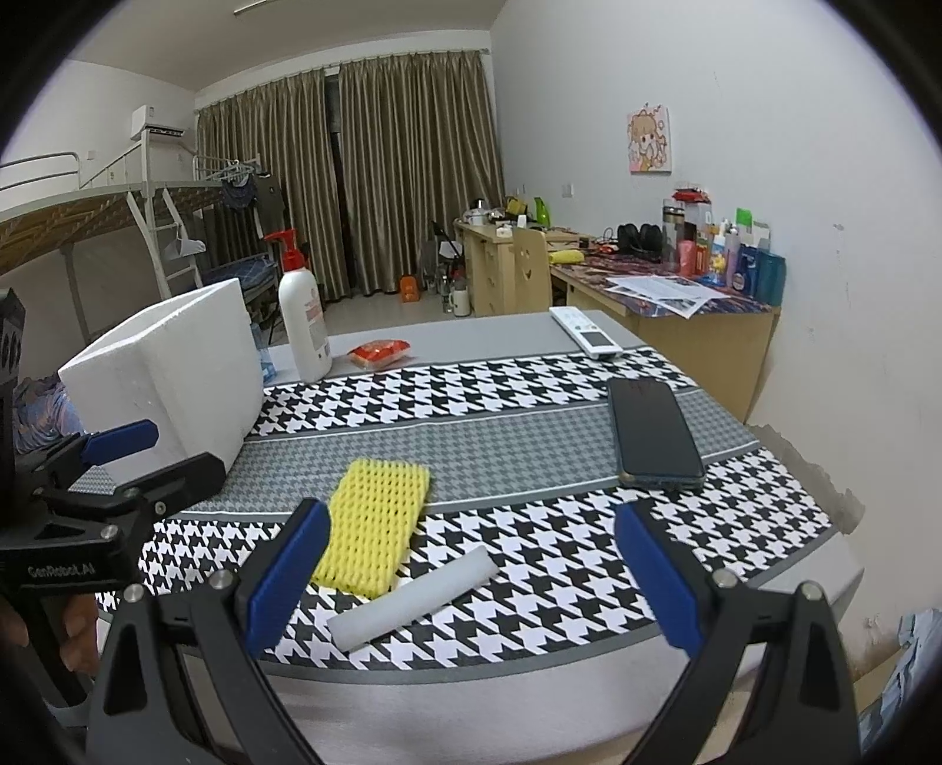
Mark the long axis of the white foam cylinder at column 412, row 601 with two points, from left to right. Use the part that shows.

column 331, row 638 and column 491, row 557

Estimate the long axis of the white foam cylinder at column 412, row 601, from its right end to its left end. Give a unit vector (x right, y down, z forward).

x=-0.83, y=0.31, z=-0.46

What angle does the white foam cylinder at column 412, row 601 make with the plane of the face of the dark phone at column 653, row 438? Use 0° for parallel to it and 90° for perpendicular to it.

0 deg

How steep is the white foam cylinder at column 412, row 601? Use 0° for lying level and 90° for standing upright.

0 deg

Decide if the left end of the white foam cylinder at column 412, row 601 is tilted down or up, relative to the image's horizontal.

Down

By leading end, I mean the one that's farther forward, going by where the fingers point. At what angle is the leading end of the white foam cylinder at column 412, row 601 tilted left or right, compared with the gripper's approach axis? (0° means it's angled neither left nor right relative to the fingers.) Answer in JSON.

{"direction": "right", "degrees": 58}

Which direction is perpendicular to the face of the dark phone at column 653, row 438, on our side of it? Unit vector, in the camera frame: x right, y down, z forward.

x=-0.06, y=-0.88, z=-0.48

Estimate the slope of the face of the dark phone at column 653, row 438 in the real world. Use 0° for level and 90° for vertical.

0 deg

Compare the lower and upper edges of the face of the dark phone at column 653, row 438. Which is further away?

Upper

